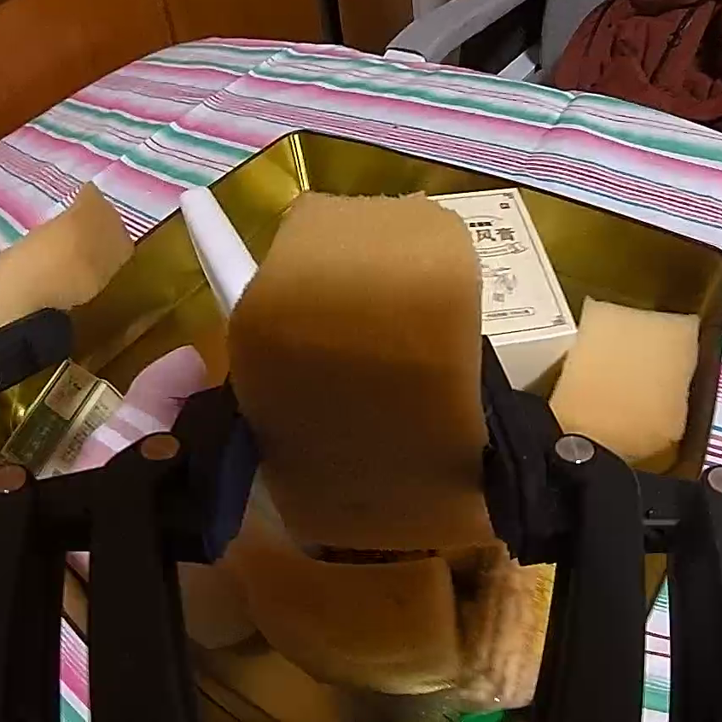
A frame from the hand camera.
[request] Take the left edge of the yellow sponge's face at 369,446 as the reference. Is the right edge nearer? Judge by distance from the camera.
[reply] yes
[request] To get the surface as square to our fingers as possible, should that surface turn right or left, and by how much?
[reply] turn it right by 10 degrees
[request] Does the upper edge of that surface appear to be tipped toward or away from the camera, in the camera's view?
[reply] toward
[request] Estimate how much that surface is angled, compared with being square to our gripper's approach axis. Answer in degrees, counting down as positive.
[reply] 13
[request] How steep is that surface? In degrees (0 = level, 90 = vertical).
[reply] 77 degrees
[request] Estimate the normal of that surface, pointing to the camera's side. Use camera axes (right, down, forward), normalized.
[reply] (-0.17, 0.68, -0.71)
